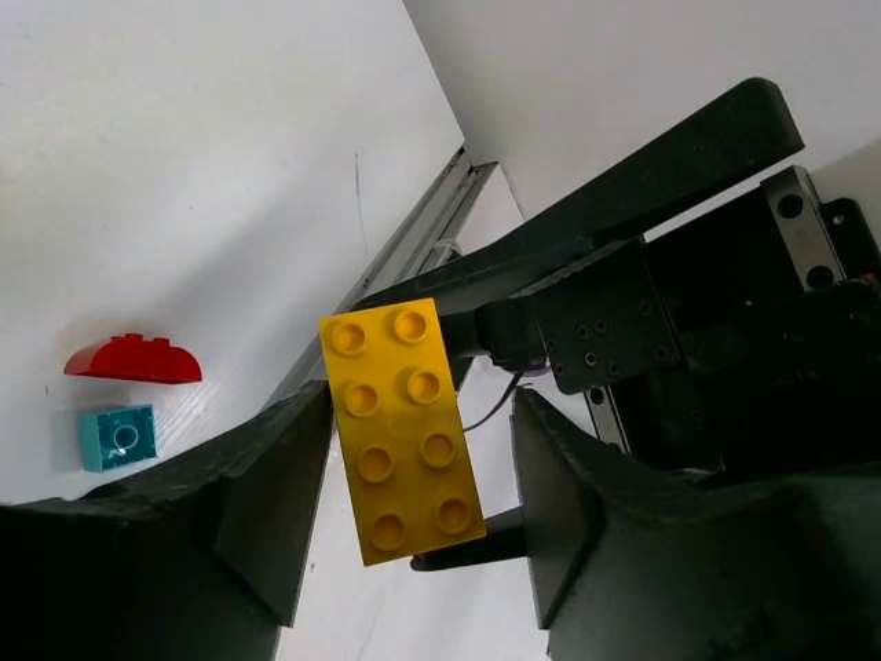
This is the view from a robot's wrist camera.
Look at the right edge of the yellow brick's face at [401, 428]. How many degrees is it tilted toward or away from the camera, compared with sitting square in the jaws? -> Away by 5°
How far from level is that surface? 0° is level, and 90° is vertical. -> 51°
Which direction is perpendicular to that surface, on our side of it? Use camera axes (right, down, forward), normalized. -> x=0.08, y=-0.26, z=-0.96
